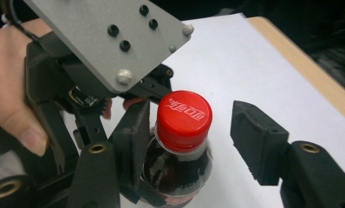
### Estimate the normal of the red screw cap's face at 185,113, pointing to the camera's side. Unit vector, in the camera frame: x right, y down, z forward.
x=0.10, y=-0.57, z=-0.82

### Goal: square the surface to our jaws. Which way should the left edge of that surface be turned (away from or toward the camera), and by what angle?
Turn it away from the camera by 5°

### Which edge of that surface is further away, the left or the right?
The right edge

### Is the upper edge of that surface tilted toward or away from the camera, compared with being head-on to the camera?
Away from the camera

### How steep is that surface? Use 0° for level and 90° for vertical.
1°

